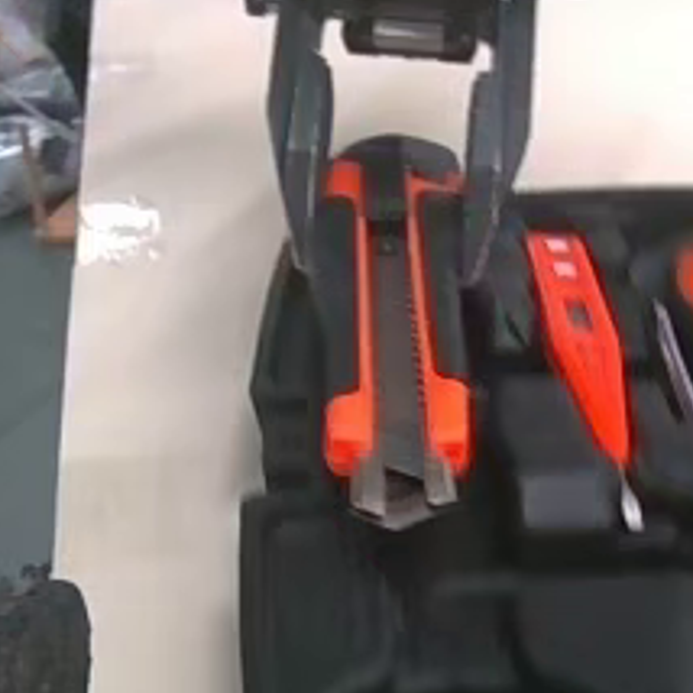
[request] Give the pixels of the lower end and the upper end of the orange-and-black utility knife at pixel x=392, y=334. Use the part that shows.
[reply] x=396, y=526 and x=387, y=137
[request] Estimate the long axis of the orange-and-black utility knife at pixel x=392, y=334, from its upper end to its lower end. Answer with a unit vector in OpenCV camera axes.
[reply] (-0.02, 0.54, -0.84)
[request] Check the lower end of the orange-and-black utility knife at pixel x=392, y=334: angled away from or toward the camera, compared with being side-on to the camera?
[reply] toward the camera
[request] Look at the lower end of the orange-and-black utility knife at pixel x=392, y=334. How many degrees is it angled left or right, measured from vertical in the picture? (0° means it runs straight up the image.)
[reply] right by 1°
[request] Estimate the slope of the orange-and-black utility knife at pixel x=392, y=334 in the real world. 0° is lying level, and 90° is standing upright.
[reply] 3°
